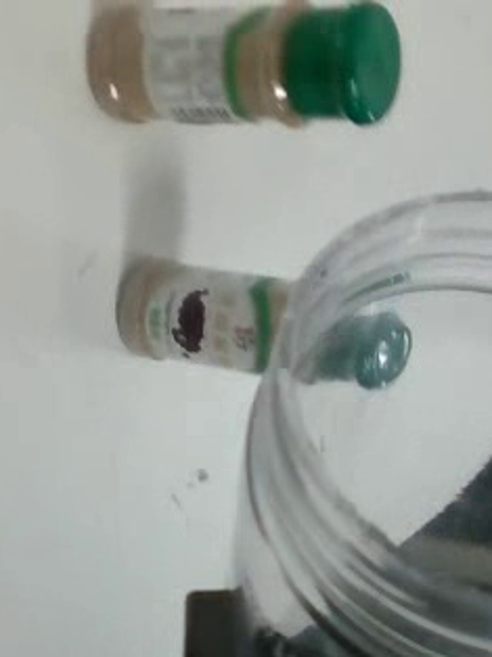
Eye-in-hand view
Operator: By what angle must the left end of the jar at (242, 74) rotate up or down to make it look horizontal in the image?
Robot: turn it up by 1°
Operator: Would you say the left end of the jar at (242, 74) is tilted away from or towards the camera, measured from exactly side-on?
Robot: away
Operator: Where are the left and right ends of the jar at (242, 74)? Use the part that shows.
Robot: (87, 76) and (399, 71)
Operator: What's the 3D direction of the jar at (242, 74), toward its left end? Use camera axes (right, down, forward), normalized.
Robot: (-0.85, -0.09, 0.52)
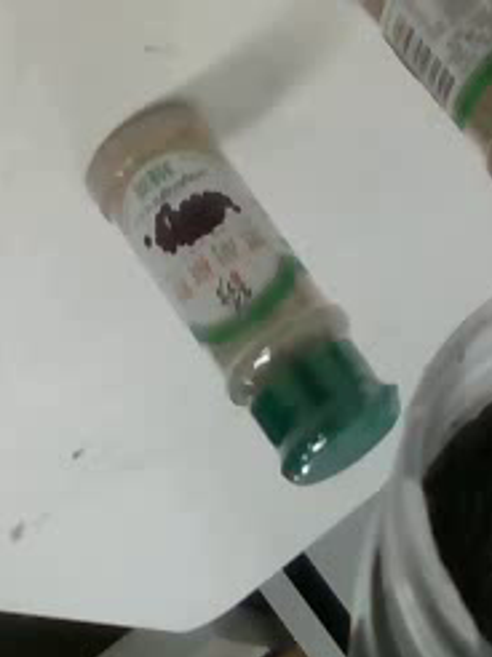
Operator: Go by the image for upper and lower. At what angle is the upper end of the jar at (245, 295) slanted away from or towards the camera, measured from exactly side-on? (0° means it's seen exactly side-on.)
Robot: away by 22°
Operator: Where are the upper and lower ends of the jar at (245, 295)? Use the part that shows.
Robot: (128, 119) and (355, 460)
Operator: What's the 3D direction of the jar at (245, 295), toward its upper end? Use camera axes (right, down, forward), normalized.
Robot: (-0.52, -0.77, 0.36)
